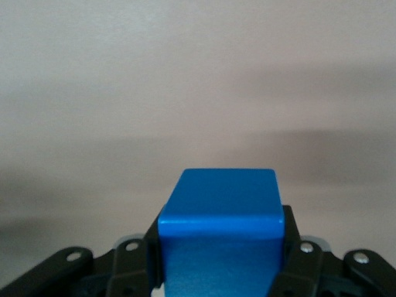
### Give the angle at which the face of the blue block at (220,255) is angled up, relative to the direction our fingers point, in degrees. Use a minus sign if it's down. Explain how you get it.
Normal (right, down, forward): x=-0.12, y=0.31, z=-0.94
Fingers: x=0.16, y=-0.23, z=0.96
Result: -5

